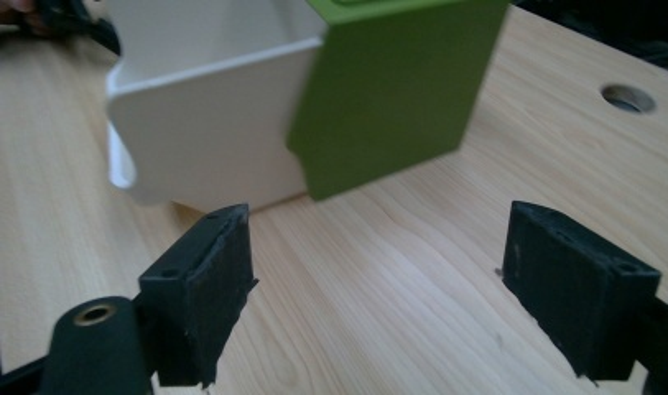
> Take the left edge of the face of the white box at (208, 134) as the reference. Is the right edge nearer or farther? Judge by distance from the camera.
farther
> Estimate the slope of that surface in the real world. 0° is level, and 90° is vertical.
87 deg
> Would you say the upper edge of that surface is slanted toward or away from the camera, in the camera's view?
toward
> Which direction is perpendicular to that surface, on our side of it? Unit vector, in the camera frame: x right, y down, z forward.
x=0.39, y=0.75, z=-0.54
